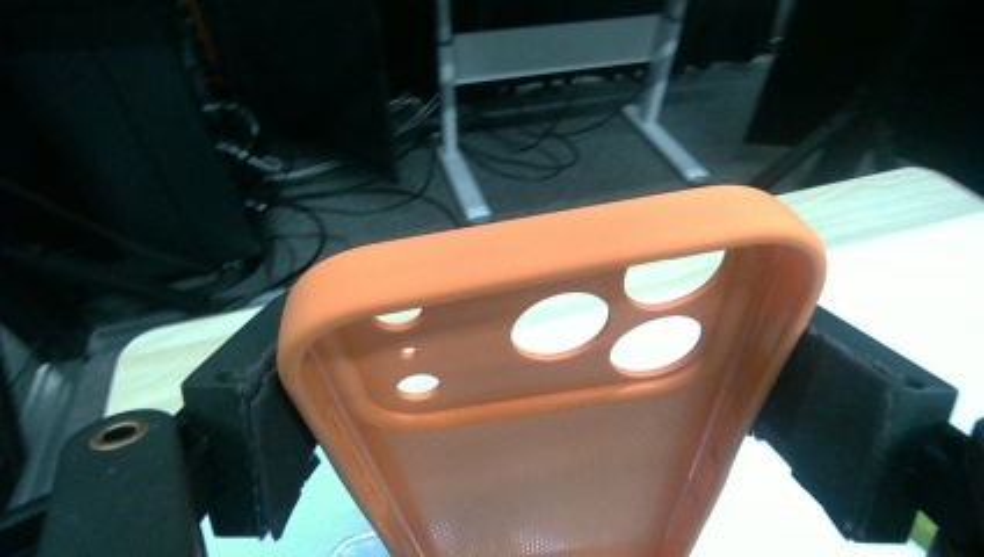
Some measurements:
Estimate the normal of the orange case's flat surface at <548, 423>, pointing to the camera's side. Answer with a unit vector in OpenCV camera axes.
x=0.11, y=0.58, z=-0.81
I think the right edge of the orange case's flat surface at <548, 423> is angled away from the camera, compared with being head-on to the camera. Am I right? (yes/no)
yes
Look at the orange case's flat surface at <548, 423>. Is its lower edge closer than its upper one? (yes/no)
no
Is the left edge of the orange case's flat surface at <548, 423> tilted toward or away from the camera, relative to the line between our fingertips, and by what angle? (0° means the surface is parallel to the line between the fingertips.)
toward the camera by 6 degrees
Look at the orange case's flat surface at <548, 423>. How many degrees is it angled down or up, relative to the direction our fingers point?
down by 17 degrees
